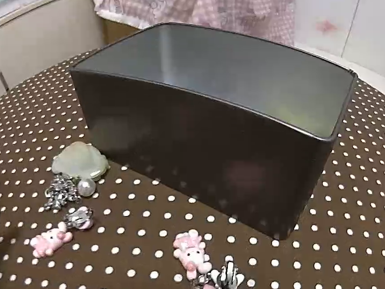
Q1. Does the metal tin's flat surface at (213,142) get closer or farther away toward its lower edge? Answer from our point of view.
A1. farther away

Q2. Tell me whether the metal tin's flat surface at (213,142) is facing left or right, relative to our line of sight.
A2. left

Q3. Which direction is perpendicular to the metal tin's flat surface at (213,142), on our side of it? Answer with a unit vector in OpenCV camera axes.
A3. (-0.54, 0.55, -0.64)

